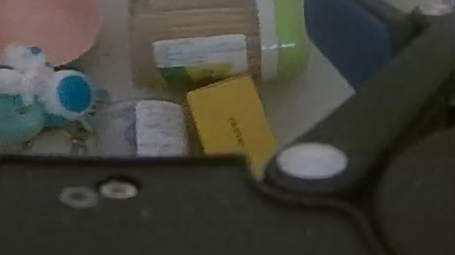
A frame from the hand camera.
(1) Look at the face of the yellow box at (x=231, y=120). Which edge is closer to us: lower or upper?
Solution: lower
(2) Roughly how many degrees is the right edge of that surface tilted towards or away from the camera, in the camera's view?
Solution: 0°
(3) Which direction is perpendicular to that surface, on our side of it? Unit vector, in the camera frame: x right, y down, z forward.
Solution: x=0.00, y=-0.27, z=-0.96
